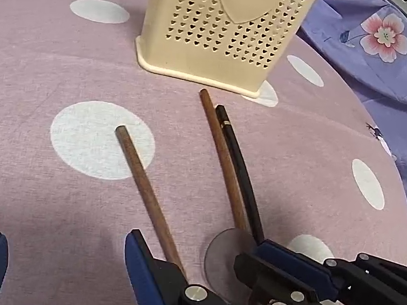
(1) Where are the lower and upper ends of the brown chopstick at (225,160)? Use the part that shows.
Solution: (242,232) and (201,89)
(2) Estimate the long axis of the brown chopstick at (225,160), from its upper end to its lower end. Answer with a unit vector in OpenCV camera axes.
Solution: [0.21, 0.79, -0.57]
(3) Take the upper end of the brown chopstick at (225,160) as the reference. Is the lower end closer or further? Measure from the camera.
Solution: closer
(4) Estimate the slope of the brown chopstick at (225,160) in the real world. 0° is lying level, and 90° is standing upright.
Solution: 1°
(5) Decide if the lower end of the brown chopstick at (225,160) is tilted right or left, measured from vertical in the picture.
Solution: right
